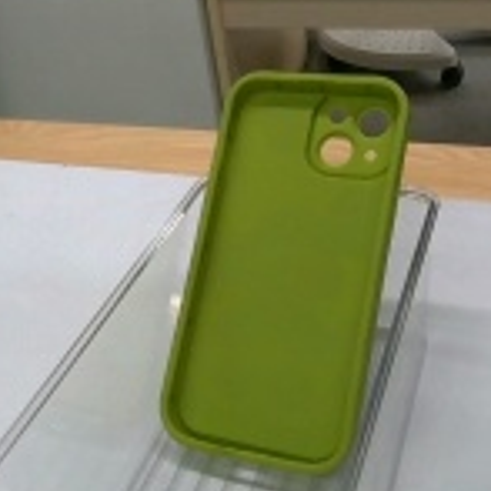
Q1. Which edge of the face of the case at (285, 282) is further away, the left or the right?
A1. the left edge

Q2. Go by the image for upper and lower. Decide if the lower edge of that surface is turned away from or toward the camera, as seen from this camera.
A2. toward the camera

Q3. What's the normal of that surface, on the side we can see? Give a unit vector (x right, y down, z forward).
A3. (-0.28, -0.26, -0.93)

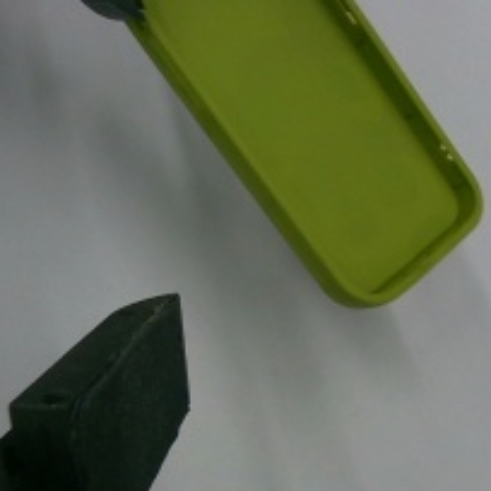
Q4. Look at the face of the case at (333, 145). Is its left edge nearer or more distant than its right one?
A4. nearer

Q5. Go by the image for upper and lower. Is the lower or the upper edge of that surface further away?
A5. the upper edge

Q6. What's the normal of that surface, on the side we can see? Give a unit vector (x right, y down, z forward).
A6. (0.21, -0.26, -0.94)

